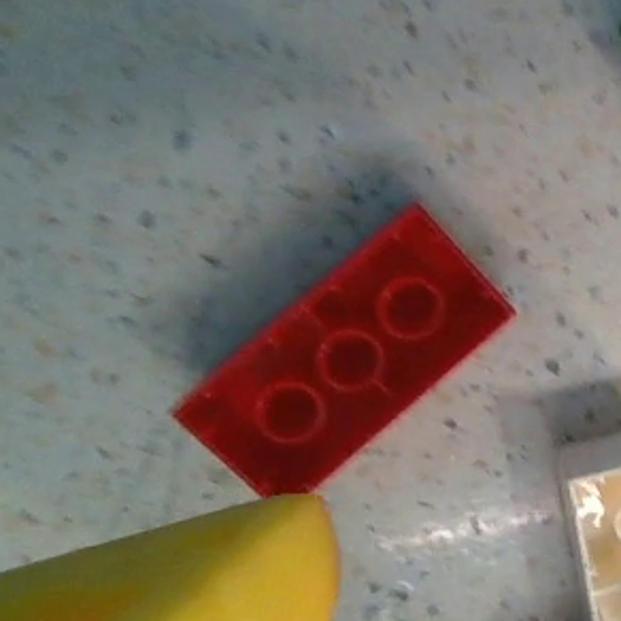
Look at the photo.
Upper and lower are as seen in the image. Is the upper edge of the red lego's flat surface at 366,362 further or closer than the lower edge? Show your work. Normal (right, down, forward): (-0.15, 0.20, -0.97)
Result: closer
